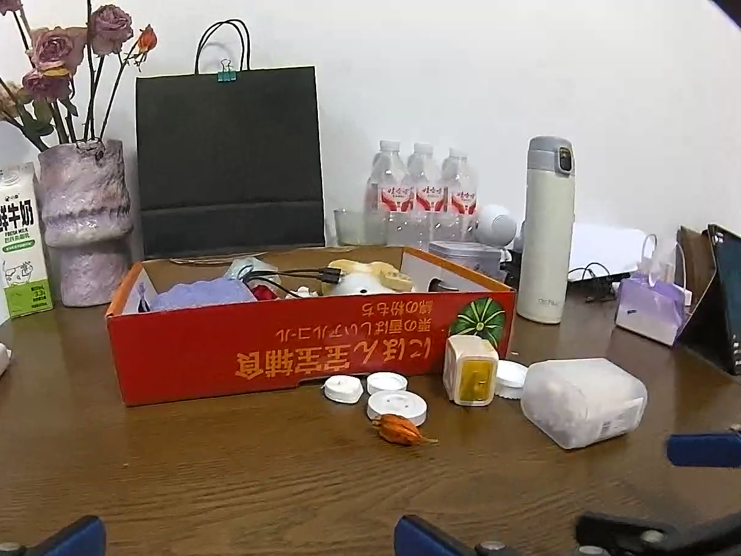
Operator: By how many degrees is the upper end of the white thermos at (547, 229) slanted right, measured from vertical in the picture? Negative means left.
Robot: 5
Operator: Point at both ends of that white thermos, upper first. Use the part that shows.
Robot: (551, 136) and (535, 322)
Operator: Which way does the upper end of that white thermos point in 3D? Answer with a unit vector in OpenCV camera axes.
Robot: x=0.05, y=-0.98, z=-0.21
